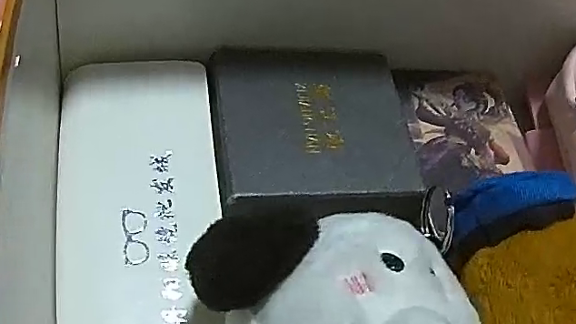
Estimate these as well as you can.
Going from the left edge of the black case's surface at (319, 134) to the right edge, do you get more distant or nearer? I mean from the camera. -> More distant.
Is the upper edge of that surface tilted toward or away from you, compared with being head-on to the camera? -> Away.
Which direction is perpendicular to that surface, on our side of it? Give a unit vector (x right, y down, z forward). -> [0.16, -0.62, -0.77]
